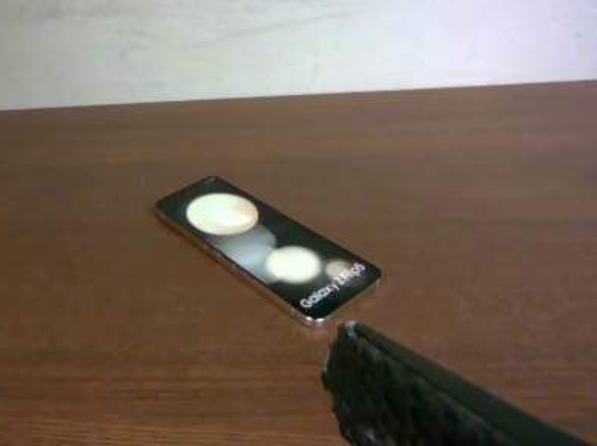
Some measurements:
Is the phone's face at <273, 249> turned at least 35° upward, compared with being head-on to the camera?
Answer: Yes
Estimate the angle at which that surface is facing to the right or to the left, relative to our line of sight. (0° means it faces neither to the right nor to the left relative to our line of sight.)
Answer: Right by 5°
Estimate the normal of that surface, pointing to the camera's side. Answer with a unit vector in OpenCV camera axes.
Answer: (0.08, -0.78, -0.62)
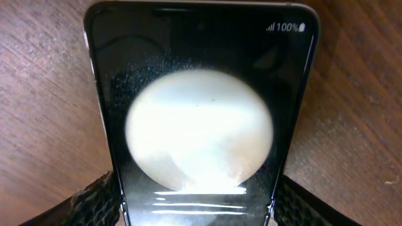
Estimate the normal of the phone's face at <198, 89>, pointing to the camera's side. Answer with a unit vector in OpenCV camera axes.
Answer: (0.00, 0.38, -0.93)
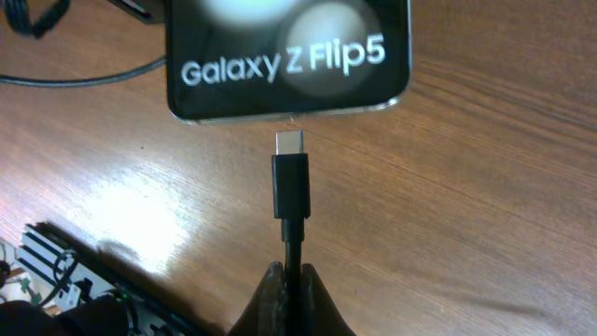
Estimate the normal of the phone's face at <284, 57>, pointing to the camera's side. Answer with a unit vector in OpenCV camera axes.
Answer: (-0.23, 0.02, -0.97)
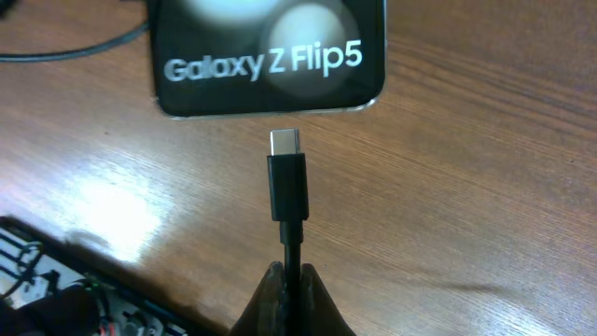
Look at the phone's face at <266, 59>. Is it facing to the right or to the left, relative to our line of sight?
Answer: Left
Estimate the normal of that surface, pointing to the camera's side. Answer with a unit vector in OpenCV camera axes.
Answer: (-0.16, 0.17, -0.97)
